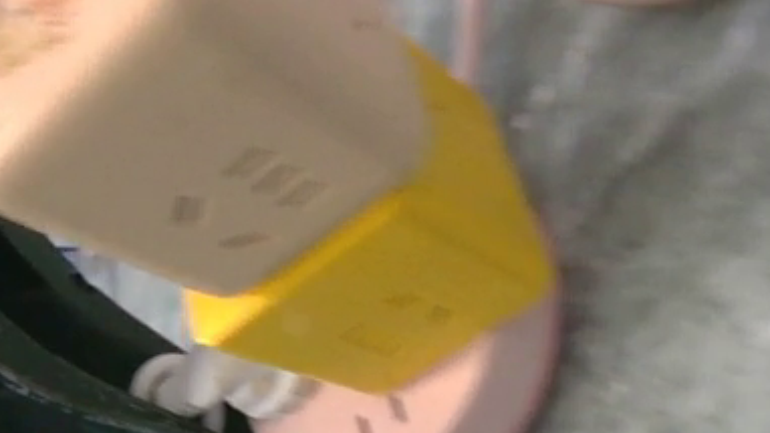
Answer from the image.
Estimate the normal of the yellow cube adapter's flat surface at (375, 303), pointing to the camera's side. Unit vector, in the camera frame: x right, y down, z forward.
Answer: (0.28, 0.76, -0.59)
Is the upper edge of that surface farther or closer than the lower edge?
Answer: Closer
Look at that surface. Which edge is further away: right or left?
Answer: The right edge
